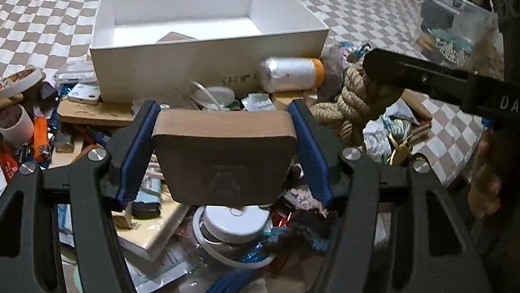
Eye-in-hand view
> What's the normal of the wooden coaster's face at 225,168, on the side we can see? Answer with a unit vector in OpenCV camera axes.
(0.11, 0.76, -0.65)
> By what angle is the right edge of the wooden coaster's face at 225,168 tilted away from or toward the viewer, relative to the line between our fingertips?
1 deg toward.
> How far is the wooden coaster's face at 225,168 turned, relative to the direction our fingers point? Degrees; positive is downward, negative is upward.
10
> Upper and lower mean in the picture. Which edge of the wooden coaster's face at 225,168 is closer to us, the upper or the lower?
Upper.
